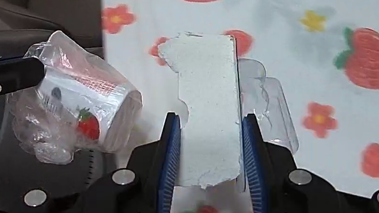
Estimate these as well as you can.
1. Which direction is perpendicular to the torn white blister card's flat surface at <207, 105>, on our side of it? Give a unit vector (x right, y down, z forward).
x=-0.12, y=-0.22, z=-0.97
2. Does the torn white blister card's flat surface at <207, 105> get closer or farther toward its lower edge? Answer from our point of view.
Closer.
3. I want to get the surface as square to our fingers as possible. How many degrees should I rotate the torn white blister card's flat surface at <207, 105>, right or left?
Turn it 4 degrees right.
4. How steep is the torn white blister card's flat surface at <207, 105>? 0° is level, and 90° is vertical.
9 degrees.
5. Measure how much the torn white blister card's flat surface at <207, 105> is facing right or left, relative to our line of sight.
4 degrees left.
